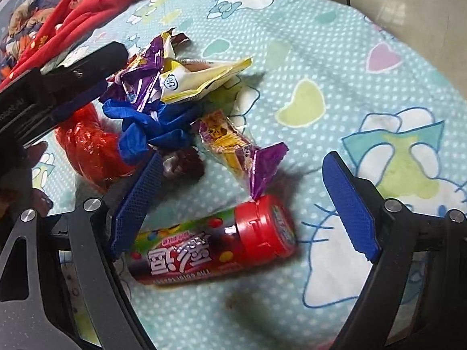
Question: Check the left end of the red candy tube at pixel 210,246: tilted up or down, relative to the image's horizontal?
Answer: Down.

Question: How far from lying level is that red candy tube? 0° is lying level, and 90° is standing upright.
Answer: 0°.

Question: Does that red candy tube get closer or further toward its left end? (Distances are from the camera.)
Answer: Further.

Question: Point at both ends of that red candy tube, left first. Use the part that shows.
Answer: 127,265 and 289,217

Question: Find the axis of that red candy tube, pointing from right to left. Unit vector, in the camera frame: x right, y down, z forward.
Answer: (-0.89, 0.40, 0.22)

